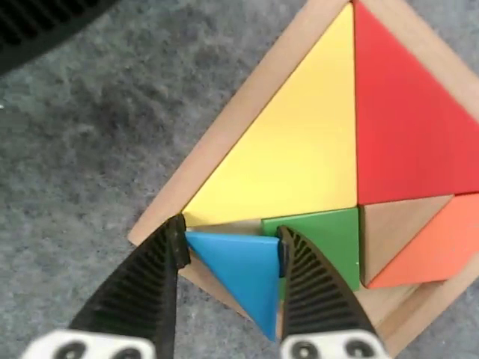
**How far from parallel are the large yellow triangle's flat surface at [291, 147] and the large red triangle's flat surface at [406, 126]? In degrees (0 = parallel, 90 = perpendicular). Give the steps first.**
Normal (right, down, forward): [0.07, 0.27, -0.96]
Other normal: [0.07, 0.25, -0.97]
Result: 1°

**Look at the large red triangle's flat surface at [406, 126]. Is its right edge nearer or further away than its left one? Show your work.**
Normal (right, down, forward): [0.07, 0.25, -0.97]
Result: Further away

